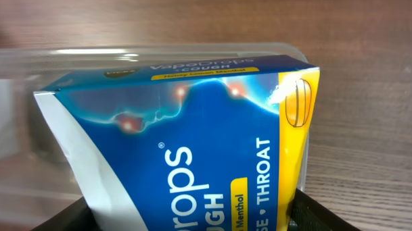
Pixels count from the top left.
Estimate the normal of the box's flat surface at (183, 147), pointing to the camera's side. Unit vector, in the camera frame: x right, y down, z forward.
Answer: (0.08, 0.28, -0.96)
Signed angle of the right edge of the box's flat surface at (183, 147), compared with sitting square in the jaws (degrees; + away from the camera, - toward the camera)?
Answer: 4
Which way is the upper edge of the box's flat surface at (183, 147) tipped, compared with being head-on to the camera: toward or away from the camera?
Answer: Toward
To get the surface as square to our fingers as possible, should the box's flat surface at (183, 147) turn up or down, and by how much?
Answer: Turn it down by 10°
